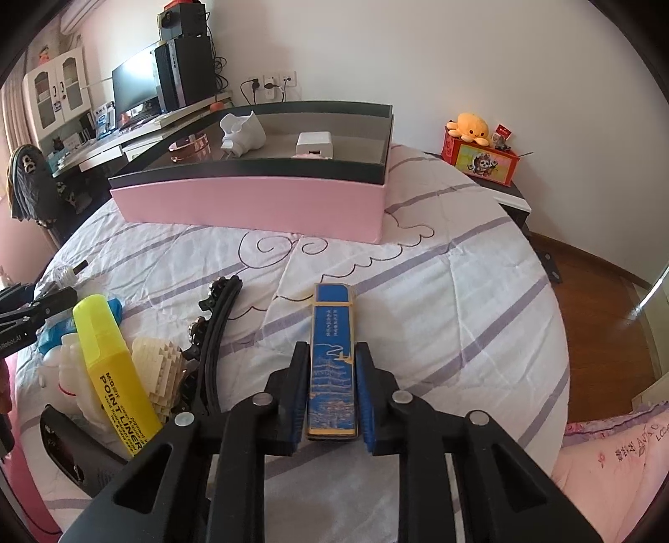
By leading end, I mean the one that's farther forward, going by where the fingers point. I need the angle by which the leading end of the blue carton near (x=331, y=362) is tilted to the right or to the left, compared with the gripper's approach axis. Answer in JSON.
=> {"direction": "none", "degrees": 0}
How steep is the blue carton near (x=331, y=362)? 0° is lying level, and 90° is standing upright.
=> 8 degrees
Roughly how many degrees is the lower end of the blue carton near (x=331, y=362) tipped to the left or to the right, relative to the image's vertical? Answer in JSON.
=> {"direction": "none", "degrees": 0}
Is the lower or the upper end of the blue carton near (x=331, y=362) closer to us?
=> The lower end
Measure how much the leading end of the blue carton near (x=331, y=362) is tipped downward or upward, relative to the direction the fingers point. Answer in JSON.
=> {"direction": "up", "degrees": 27}
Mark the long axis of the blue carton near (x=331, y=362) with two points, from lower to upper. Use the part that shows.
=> (x=331, y=440) and (x=331, y=283)
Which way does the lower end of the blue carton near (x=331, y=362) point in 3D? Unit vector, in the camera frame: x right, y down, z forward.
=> [0.01, 0.62, -0.78]
